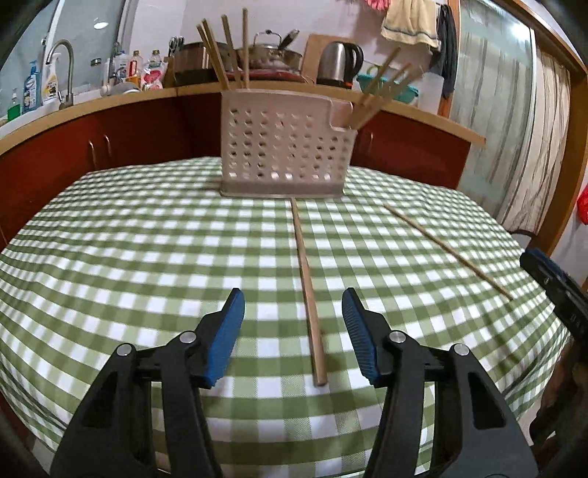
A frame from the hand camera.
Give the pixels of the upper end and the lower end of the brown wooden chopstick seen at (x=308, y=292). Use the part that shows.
(x=292, y=198) and (x=323, y=385)
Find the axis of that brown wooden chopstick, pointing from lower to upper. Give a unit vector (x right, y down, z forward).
x=-0.07, y=-0.57, z=0.82
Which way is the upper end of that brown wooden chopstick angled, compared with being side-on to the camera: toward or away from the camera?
Away.
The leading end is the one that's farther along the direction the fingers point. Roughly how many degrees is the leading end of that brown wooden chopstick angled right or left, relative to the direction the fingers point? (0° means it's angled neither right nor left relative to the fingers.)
Left by 4 degrees.
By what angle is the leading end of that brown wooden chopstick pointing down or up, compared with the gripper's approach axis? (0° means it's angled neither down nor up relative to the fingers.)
Up by 19 degrees.
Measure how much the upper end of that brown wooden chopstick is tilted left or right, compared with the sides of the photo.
Left by 9 degrees.
